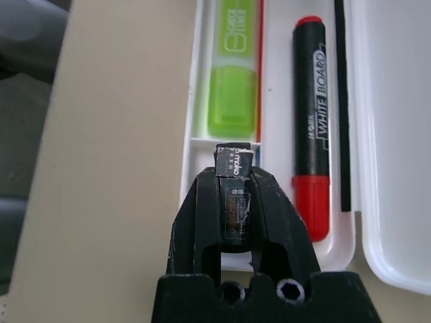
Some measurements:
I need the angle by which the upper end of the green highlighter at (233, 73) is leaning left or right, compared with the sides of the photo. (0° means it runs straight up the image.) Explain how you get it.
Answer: Ends: upper (238, 0); lower (229, 137)
Result: right by 3 deg
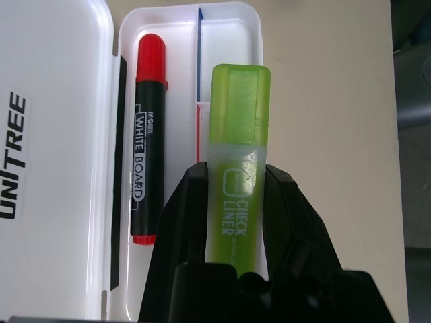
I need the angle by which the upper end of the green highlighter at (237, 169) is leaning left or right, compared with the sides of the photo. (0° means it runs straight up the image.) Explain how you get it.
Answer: Ends: upper (242, 64); lower (232, 275)
Result: right by 3 deg
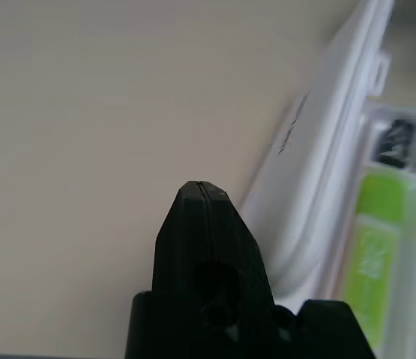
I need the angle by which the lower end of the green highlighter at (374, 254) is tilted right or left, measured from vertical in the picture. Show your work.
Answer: Ends: lower (362, 346); upper (386, 168)
Result: left by 8 deg
